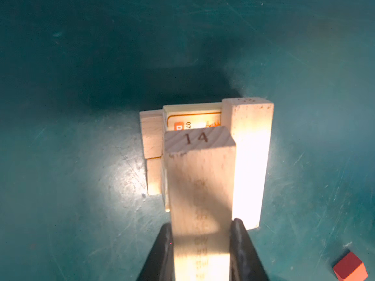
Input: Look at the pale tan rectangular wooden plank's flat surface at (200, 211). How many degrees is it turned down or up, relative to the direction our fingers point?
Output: up by 8 degrees
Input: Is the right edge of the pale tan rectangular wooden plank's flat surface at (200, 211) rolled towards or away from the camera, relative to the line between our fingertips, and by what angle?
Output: away by 7 degrees
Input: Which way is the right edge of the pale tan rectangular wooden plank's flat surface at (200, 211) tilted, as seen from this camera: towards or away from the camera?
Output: away
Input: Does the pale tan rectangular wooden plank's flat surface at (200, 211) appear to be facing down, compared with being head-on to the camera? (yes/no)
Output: yes
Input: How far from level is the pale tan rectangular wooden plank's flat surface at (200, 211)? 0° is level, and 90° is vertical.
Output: 10 degrees
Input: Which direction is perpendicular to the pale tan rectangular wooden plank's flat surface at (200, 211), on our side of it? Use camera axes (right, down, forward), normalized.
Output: (0.08, 0.44, -0.89)
